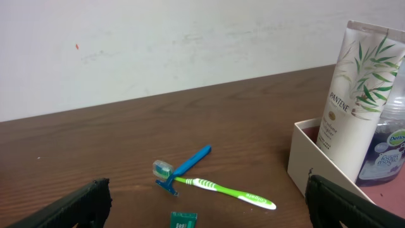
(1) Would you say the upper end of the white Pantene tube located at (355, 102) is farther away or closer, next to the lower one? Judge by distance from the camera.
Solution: Closer
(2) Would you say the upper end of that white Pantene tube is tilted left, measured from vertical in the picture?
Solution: No
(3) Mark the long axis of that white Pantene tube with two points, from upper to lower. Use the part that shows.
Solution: (380, 19) and (334, 174)
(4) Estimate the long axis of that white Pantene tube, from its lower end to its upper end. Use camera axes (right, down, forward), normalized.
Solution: (0.00, -0.93, -0.37)
